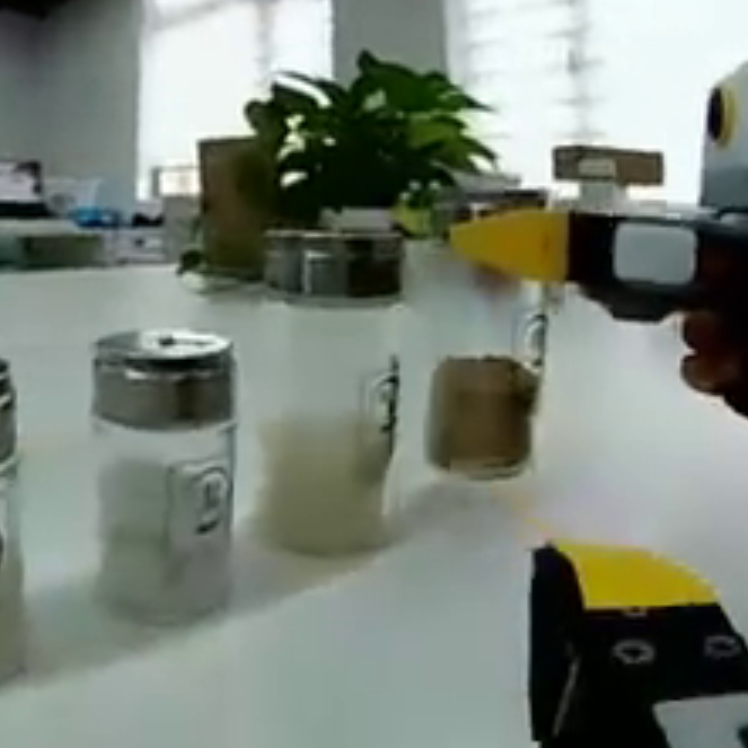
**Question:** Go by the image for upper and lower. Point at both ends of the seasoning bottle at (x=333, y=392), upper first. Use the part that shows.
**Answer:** (x=344, y=230) and (x=316, y=553)

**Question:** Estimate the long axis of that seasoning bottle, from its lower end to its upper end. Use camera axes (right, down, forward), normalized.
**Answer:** [0.08, -0.97, -0.21]

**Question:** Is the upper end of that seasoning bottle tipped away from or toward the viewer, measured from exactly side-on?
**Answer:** Toward

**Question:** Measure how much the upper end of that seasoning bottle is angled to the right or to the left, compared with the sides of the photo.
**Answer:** Right by 5 degrees

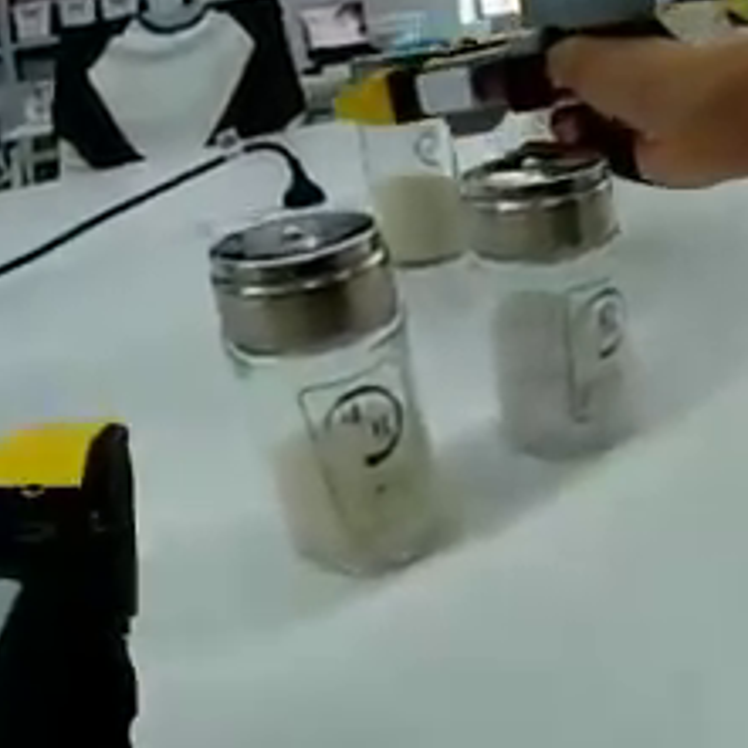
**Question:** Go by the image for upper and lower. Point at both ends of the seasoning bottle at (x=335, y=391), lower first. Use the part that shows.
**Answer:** (x=385, y=568) and (x=296, y=211)

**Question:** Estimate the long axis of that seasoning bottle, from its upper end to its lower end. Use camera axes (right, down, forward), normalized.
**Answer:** [0.18, 0.90, 0.40]

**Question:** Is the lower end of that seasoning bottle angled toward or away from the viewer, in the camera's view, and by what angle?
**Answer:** Away by 26 degrees

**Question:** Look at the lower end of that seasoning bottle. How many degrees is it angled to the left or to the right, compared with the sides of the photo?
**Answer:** Right by 14 degrees

